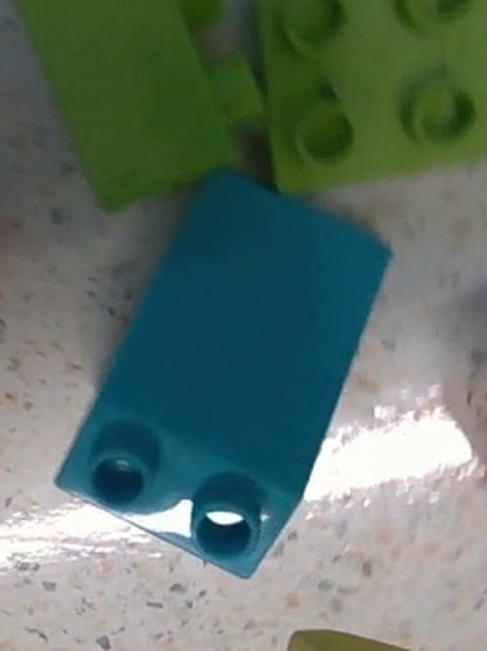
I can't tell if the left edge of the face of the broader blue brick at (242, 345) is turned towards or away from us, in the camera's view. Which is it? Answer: towards
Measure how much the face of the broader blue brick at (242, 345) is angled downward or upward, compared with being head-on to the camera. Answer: 22 degrees up
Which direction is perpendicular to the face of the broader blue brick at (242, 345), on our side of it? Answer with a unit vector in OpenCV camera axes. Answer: x=0.31, y=-0.38, z=-0.87
